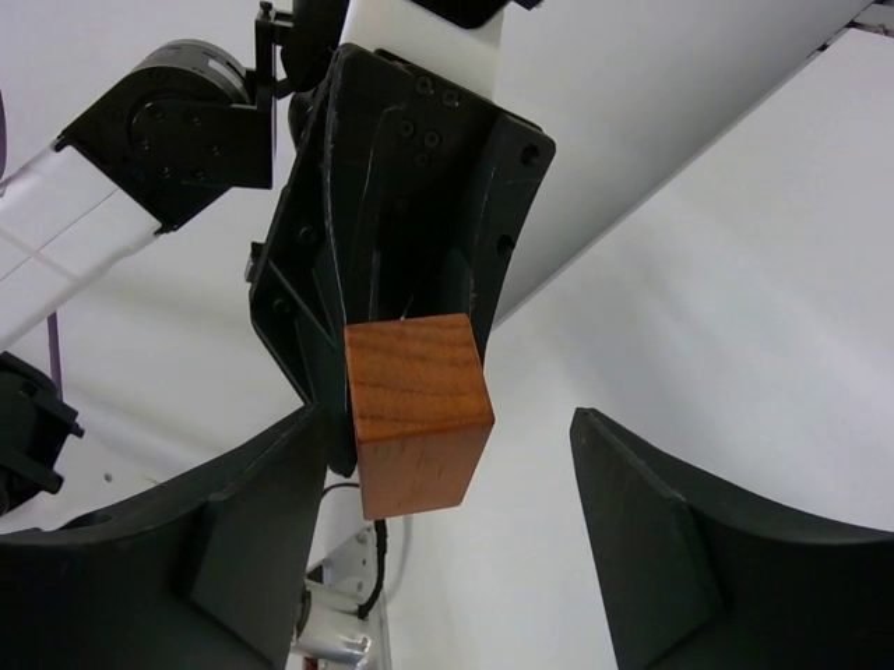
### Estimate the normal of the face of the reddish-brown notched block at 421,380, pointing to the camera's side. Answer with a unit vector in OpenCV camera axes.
[0.11, -0.56, -0.82]

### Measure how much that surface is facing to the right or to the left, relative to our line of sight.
5 deg to the right.

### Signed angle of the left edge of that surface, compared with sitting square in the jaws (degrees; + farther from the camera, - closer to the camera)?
-7

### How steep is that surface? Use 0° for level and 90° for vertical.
49 deg.

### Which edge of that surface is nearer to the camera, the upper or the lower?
The lower edge.

